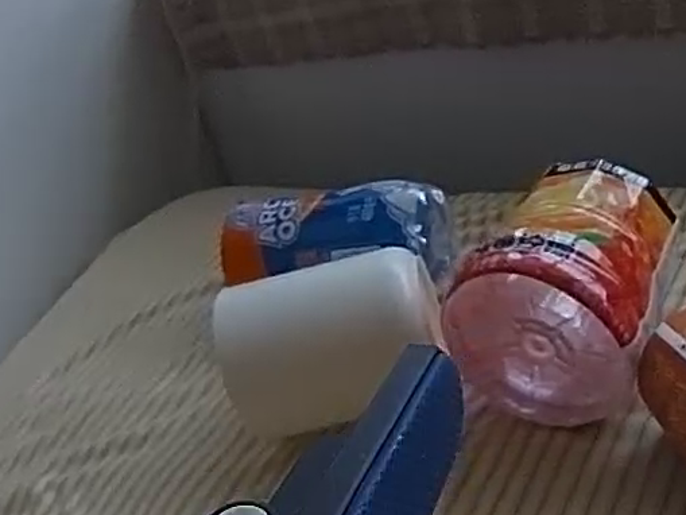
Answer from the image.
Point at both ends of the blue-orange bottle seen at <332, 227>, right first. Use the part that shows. <447, 204> and <218, 250>
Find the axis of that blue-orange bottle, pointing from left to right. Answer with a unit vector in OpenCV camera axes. (0.89, -0.17, -0.42)
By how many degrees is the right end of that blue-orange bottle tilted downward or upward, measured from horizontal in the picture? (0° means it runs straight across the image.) up by 11 degrees
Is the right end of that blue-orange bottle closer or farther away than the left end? closer
